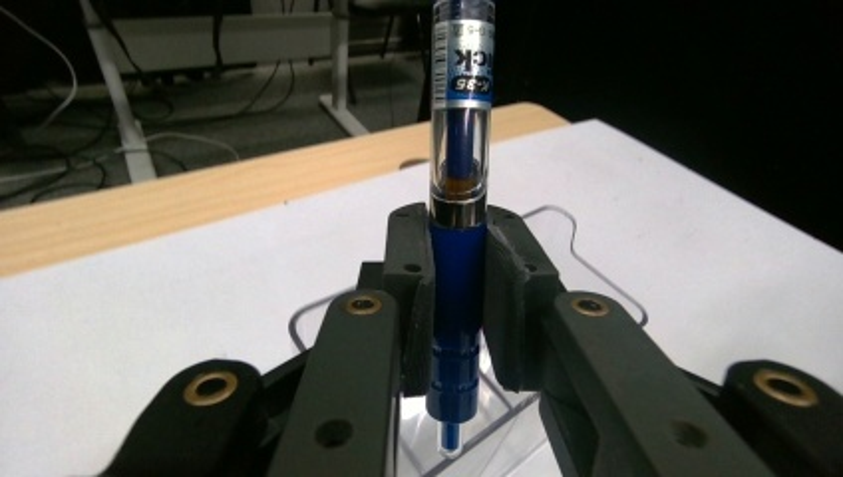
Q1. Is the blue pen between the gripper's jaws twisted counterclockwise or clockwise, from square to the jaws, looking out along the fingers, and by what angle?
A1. 0 degrees.

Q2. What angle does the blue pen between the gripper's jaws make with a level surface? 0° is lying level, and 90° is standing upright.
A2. 57 degrees.

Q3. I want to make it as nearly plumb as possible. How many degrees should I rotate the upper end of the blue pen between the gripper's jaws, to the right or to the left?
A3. Turn it to the right by 16 degrees.

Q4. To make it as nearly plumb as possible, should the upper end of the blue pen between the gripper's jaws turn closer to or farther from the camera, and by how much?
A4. Turn it closer to the camera by 31 degrees.

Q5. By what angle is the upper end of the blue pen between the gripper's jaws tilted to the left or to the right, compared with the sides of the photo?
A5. To the right by 1 degree.

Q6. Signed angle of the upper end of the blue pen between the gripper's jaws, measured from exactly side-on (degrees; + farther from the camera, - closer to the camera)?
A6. -11

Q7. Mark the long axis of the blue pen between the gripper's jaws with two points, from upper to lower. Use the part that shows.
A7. column 461, row 0 and column 456, row 456

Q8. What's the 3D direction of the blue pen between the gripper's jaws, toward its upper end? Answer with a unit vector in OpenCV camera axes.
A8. x=0.00, y=-0.99, z=-0.17

